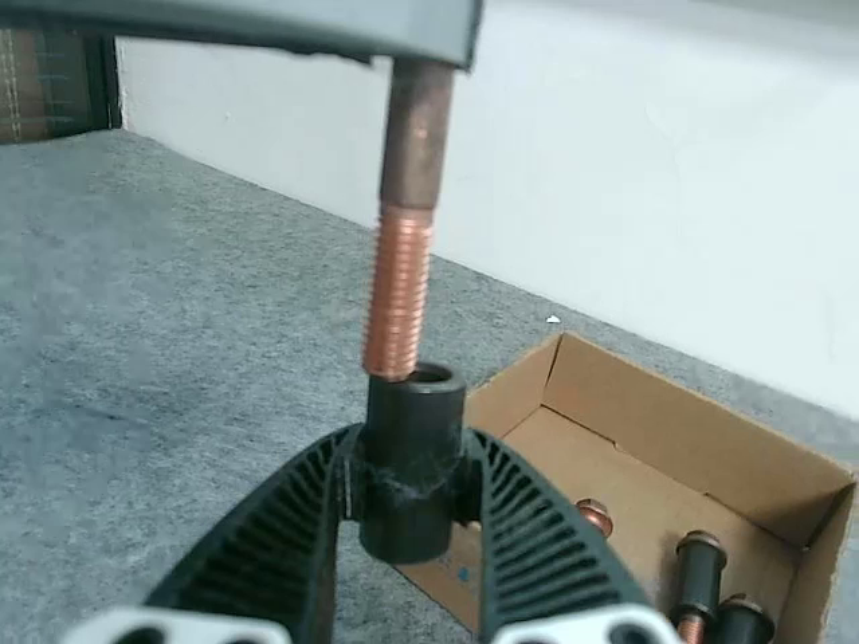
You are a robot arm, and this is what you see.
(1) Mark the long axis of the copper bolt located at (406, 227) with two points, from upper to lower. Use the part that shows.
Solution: (424, 61) and (390, 380)
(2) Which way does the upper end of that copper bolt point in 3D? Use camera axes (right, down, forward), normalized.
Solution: [0.12, -0.93, -0.35]
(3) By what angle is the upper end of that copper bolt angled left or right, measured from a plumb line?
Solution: 1° left
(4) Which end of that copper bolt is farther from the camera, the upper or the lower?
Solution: the lower end
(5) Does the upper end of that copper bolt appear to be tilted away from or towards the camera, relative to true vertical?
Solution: away from the camera
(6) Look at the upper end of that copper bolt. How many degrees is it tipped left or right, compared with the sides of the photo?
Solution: 6° right
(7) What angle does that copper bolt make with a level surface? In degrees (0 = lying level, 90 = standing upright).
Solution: 81°
